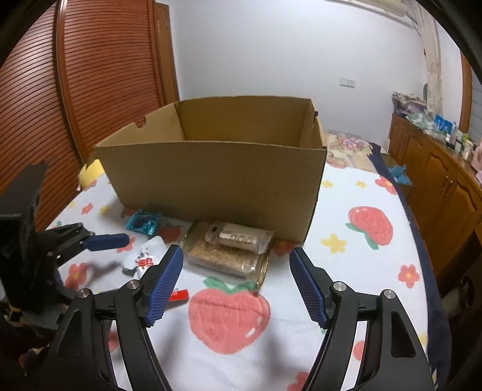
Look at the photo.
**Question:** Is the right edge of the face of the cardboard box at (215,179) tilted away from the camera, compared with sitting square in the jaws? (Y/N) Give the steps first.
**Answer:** Normal (right, down, forward): [-0.29, 0.65, -0.70]
Line between the fingertips: [1.00, 0.00, 0.03]
Result: N

